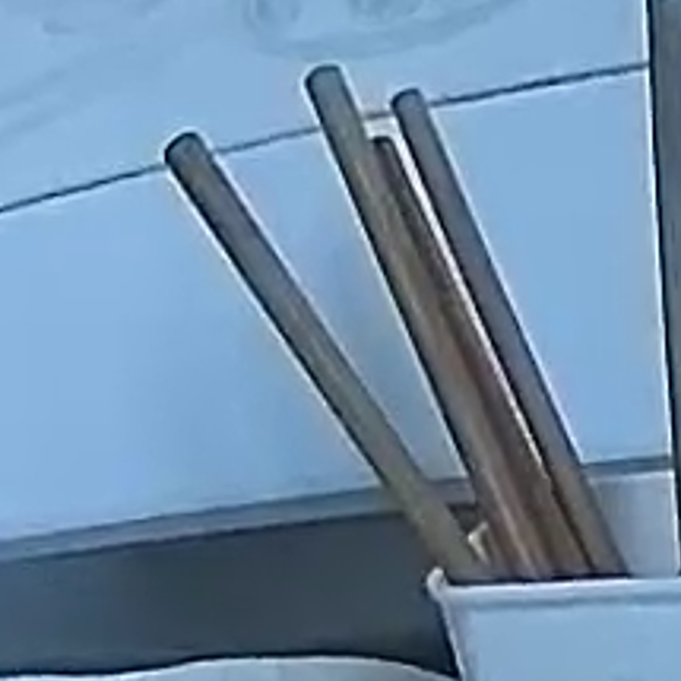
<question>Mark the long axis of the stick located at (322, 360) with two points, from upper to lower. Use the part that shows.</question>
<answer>(174, 138) and (474, 581)</answer>
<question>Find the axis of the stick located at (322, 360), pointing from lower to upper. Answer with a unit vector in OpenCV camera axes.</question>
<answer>(-0.56, -0.82, -0.13)</answer>
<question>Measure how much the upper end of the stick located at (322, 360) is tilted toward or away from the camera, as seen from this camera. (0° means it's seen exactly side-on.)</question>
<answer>toward by 8°</answer>
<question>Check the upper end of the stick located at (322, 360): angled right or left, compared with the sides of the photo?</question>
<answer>left</answer>
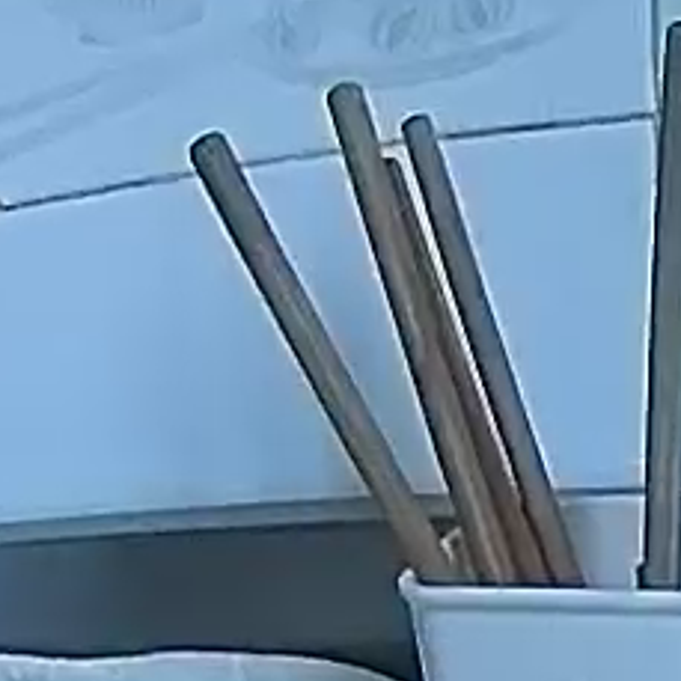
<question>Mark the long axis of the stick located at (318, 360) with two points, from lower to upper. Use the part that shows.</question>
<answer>(442, 584) and (201, 134)</answer>
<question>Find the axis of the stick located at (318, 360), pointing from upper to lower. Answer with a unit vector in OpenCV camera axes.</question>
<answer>(0.48, 0.86, 0.14)</answer>
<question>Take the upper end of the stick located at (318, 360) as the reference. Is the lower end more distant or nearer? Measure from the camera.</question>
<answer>more distant</answer>
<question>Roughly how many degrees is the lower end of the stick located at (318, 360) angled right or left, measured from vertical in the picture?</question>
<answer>right by 28°</answer>
